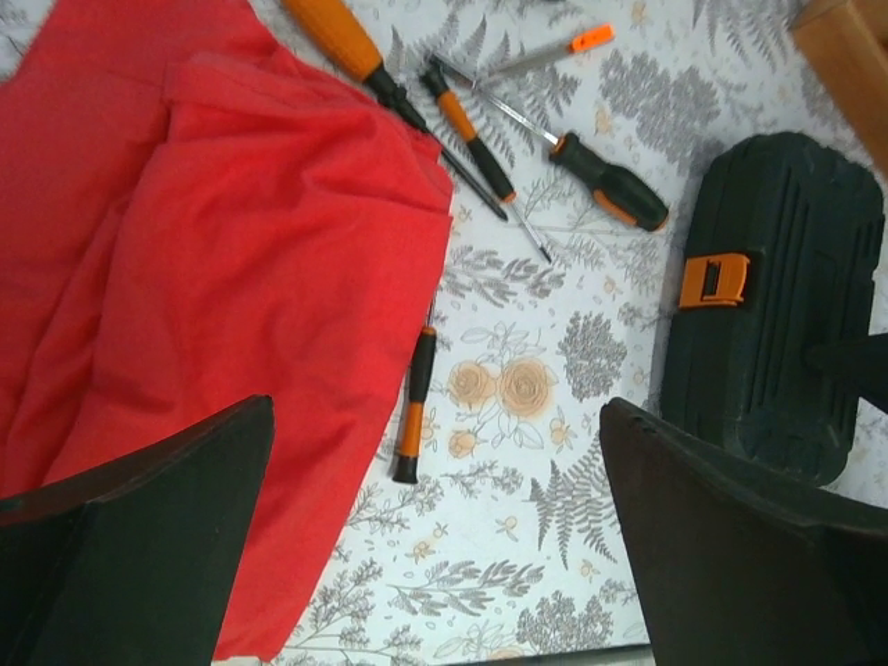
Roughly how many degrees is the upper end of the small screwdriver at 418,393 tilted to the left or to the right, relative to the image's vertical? 9° to the right.
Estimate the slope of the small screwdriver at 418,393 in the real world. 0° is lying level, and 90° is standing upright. 0°.
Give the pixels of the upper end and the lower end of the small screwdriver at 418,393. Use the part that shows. 432,305 and 403,483
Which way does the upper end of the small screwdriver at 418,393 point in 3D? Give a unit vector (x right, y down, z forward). [0.15, -0.98, 0.10]
